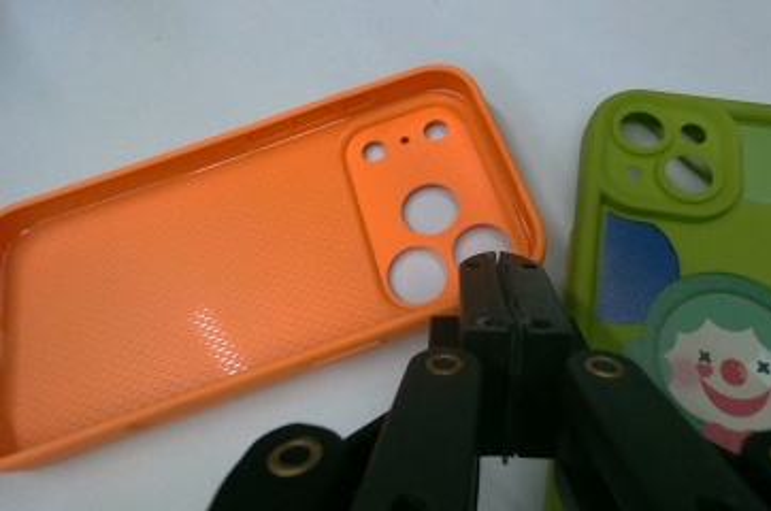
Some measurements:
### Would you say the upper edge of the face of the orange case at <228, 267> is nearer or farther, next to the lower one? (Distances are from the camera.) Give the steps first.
Normal (right, down, forward): [-0.20, -0.35, -0.92]
Result: farther

